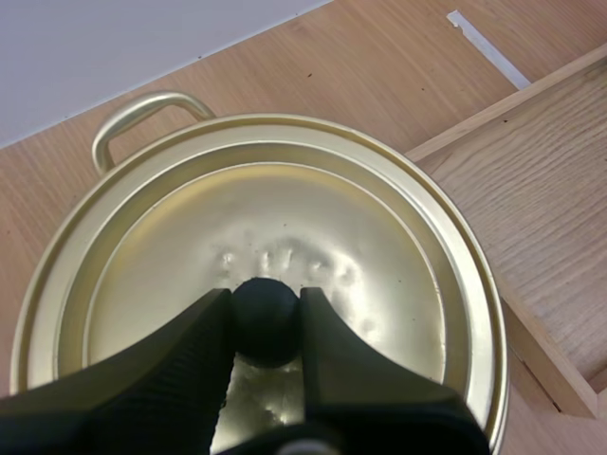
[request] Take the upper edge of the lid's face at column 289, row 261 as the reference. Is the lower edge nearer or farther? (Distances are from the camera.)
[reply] Nearer
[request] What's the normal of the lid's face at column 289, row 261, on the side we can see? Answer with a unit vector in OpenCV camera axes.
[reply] [0.02, -0.27, -0.96]
